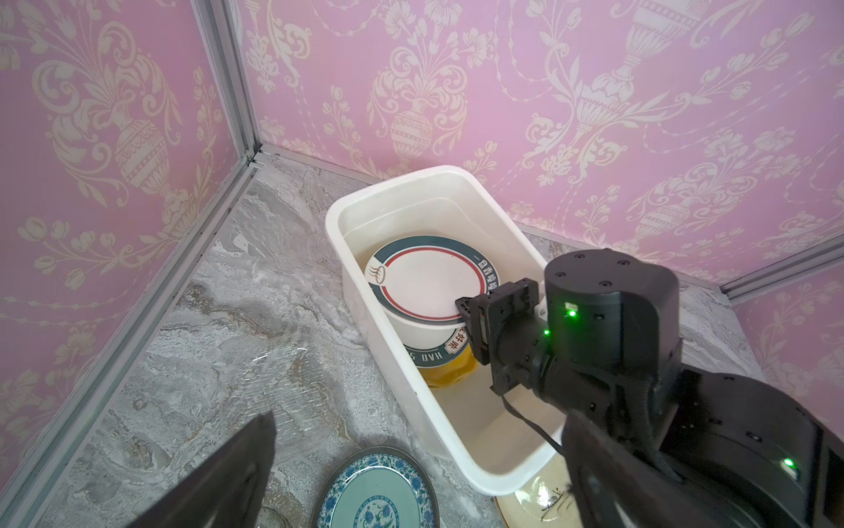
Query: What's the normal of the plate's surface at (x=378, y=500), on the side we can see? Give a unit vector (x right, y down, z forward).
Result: (0.26, -0.48, -0.84)
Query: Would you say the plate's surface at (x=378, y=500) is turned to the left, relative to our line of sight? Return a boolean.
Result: False
